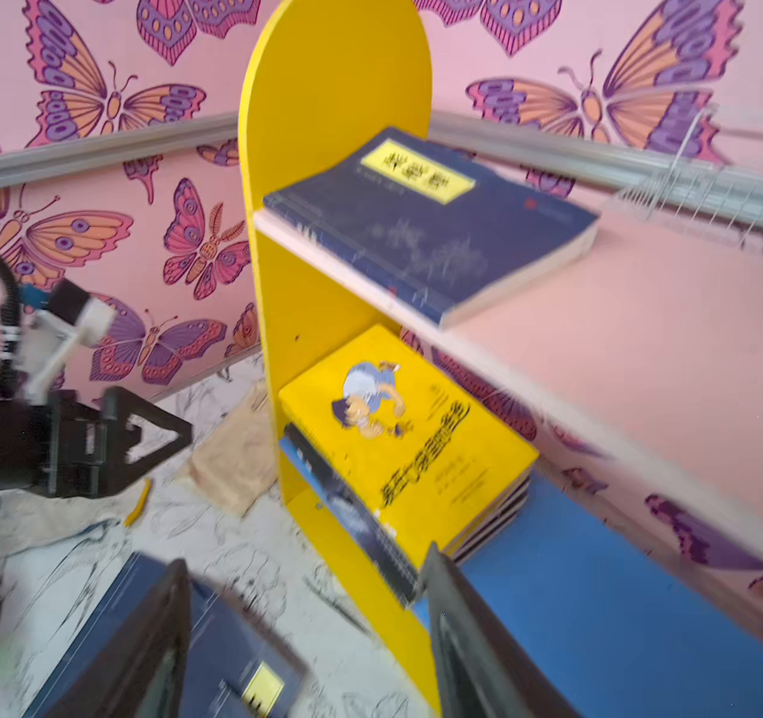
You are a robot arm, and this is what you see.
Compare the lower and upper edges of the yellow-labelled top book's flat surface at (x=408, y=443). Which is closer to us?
the lower edge

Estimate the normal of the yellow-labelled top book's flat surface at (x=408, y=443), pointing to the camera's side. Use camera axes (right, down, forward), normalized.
(-0.01, -0.66, -0.75)

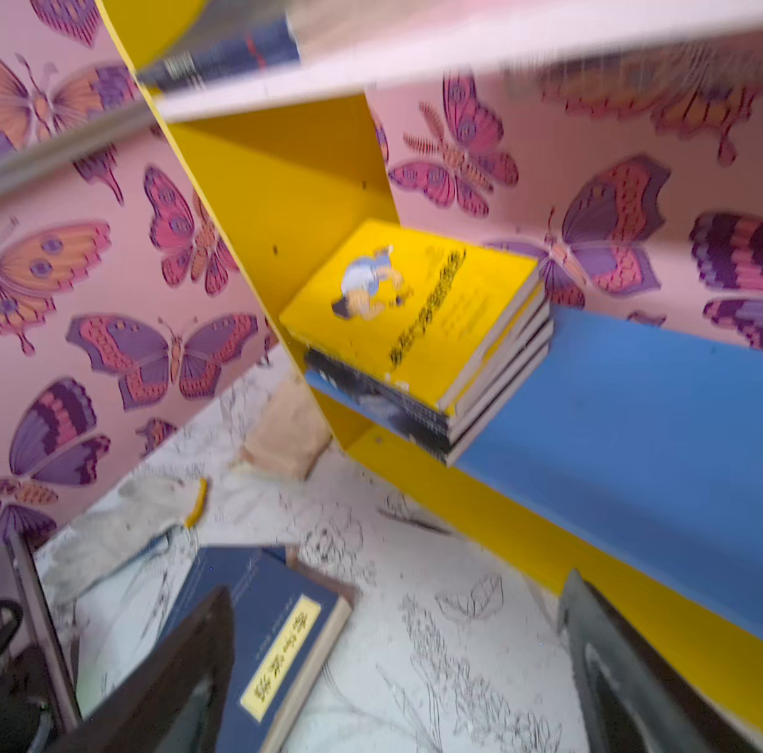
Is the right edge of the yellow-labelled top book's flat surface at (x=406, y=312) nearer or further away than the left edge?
nearer

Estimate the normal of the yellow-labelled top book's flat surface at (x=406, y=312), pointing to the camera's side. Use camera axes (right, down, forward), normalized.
(-0.39, -0.57, -0.72)

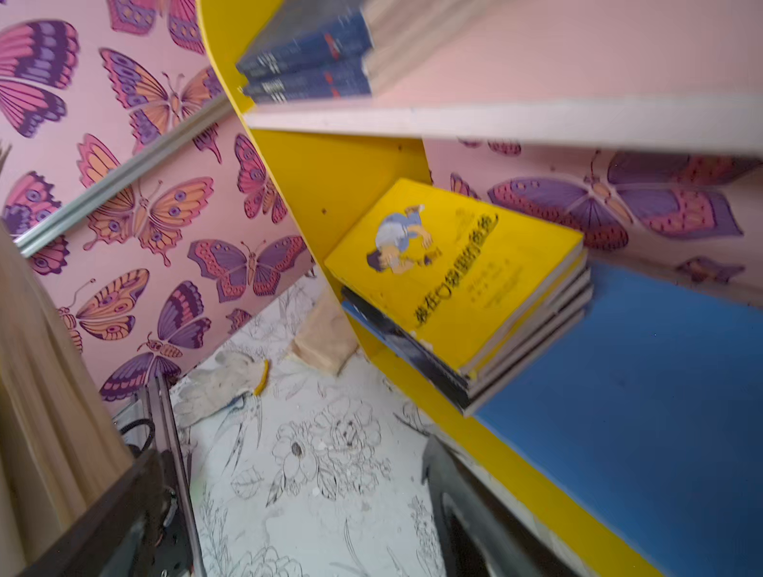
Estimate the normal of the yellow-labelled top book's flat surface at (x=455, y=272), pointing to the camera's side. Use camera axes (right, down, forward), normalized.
(-0.39, -0.55, -0.74)

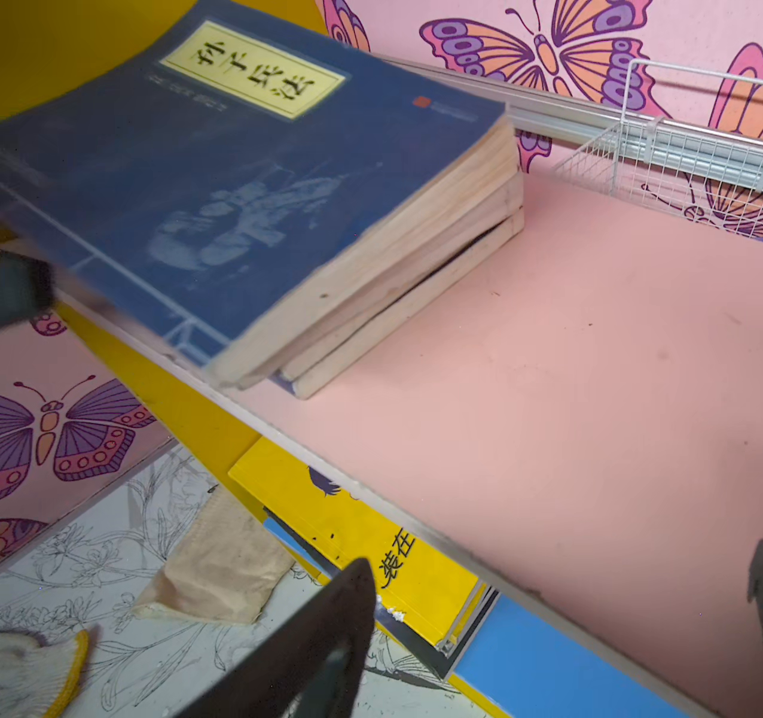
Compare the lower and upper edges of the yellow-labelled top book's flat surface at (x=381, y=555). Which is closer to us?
the lower edge

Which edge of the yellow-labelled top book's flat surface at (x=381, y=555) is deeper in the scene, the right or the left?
the left edge

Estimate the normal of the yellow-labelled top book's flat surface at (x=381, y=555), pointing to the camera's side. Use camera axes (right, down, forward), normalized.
(-0.32, -0.59, -0.74)

